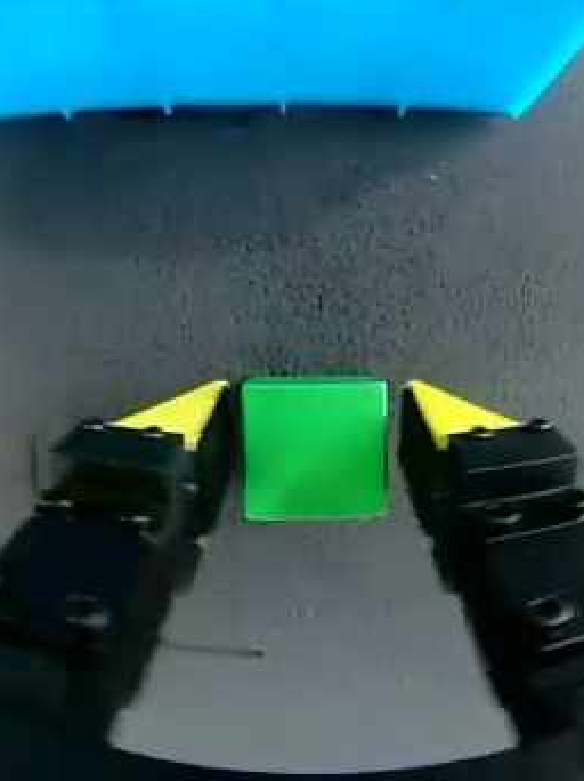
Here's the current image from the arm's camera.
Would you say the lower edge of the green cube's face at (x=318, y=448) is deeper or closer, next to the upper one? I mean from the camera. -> deeper
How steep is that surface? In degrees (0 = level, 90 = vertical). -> 1 degree
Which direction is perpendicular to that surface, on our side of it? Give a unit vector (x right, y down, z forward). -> x=-0.01, y=0.09, z=-1.00
